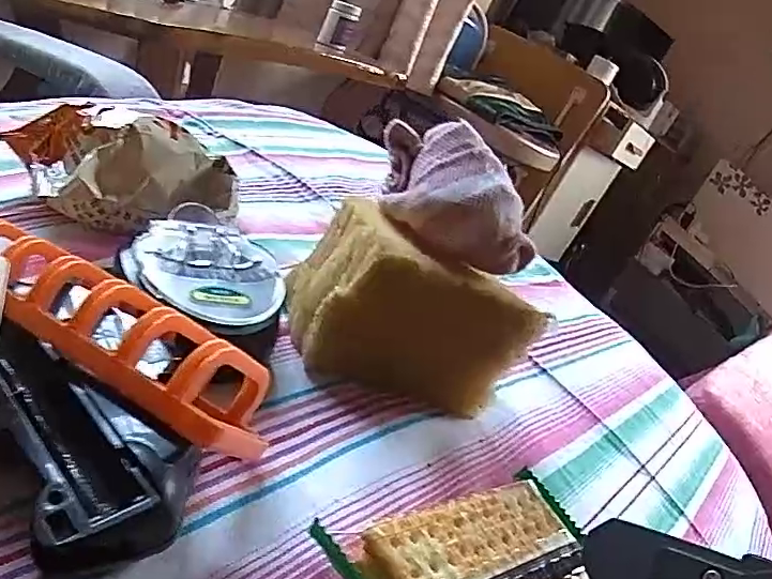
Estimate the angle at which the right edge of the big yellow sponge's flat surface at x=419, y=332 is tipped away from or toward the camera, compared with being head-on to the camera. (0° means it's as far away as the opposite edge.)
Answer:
11 degrees away
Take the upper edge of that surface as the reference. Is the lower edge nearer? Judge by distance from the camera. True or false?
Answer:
false
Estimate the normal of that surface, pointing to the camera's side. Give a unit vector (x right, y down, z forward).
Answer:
x=0.13, y=0.47, z=-0.87
